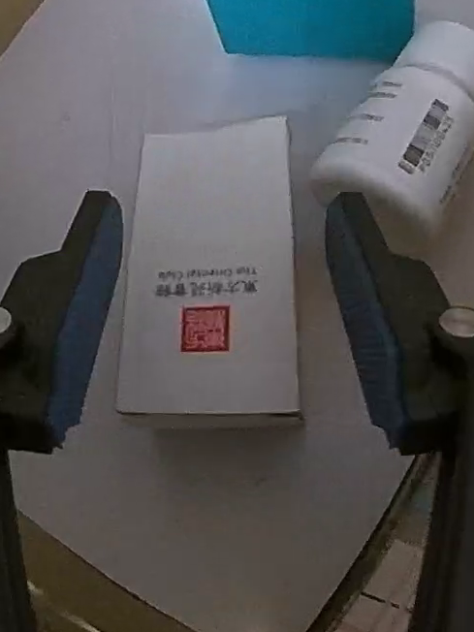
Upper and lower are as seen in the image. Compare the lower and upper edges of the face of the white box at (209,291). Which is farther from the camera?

the upper edge

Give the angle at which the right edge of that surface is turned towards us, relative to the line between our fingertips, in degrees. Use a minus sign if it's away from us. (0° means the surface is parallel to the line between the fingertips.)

14

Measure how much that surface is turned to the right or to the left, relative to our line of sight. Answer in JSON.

{"direction": "left", "degrees": 15}

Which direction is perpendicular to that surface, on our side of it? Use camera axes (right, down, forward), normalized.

x=-0.21, y=-0.28, z=-0.94

